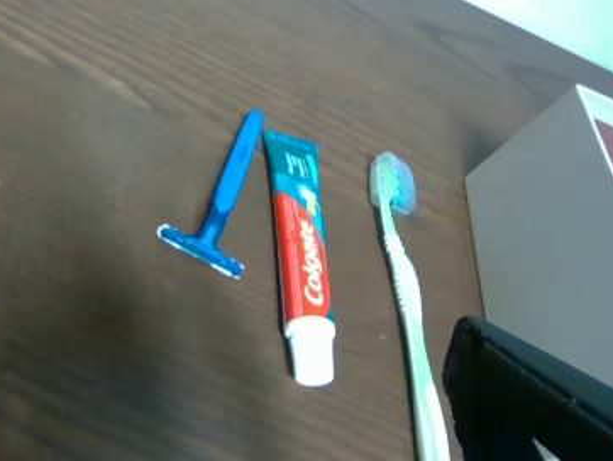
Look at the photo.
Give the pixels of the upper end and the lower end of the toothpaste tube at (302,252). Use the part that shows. (291,128) and (314,385)
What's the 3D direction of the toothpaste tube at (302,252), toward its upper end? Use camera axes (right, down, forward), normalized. x=-0.07, y=-0.82, z=0.57
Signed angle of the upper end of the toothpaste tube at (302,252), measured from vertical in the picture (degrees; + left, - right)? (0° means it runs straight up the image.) 5
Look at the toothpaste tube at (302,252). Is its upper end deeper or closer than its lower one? Deeper
